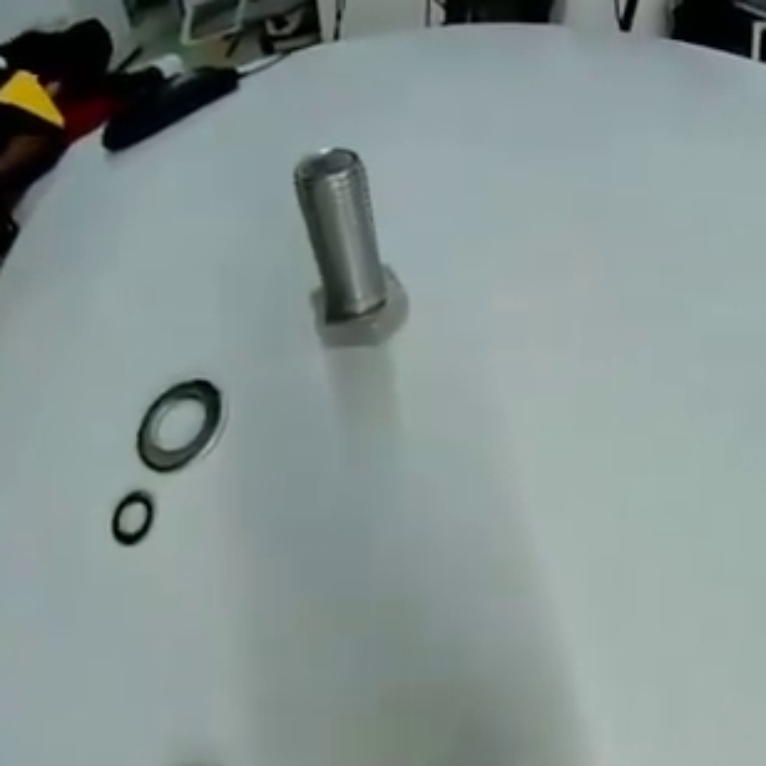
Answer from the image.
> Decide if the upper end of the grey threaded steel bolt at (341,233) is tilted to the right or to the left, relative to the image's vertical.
Left
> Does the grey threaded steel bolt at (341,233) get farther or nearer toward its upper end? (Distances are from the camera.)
Nearer
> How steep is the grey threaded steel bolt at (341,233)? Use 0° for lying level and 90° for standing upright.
88°
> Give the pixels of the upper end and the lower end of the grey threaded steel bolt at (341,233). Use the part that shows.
(325,150) and (360,317)
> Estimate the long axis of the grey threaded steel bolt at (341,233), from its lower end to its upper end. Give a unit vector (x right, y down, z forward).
[-0.13, -0.60, -0.79]
